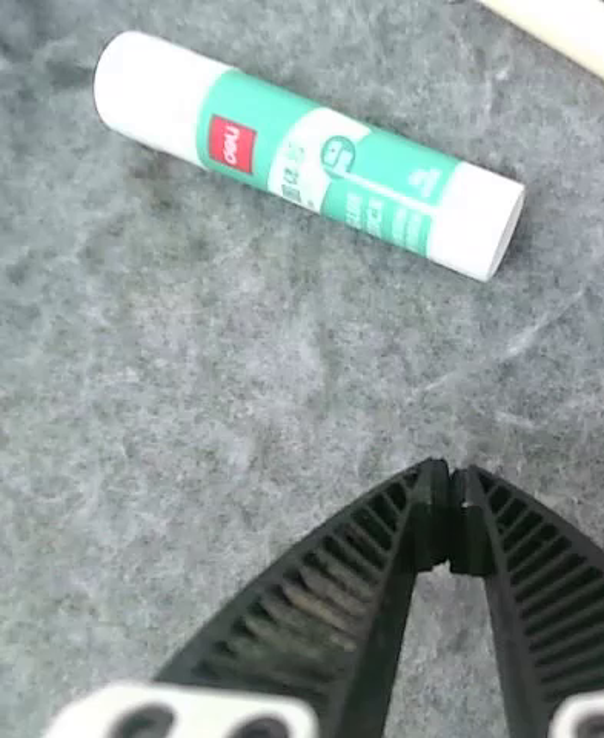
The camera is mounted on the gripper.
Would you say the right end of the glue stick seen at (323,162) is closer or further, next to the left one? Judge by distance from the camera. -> closer
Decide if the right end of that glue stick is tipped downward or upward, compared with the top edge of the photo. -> downward
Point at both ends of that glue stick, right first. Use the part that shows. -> (510,240) and (96,69)
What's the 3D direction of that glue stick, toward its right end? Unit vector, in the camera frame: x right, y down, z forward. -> [0.87, 0.39, -0.30]
